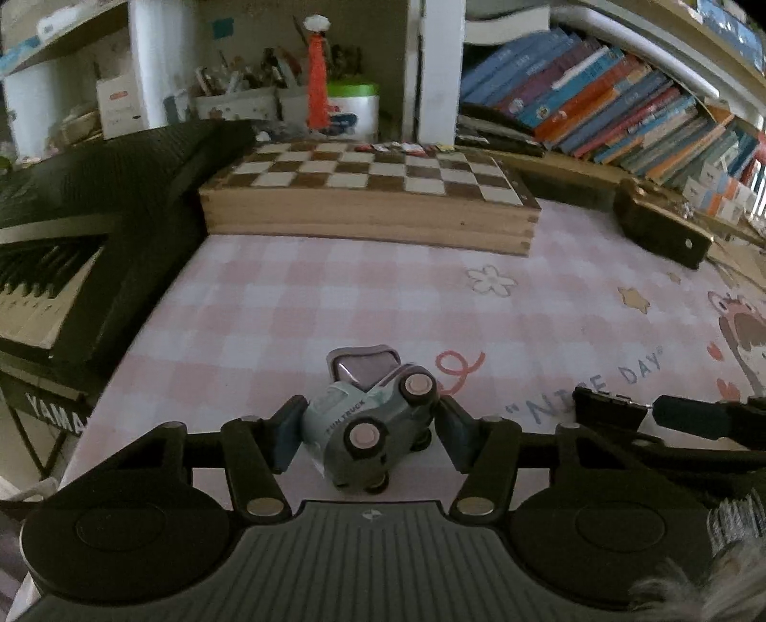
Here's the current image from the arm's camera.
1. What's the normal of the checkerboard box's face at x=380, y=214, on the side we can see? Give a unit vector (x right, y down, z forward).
(-0.06, 0.59, -0.81)
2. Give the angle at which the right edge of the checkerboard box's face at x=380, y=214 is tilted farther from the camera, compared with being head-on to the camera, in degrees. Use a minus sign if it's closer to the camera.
-4
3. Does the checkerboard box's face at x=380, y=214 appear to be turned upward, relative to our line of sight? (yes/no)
no
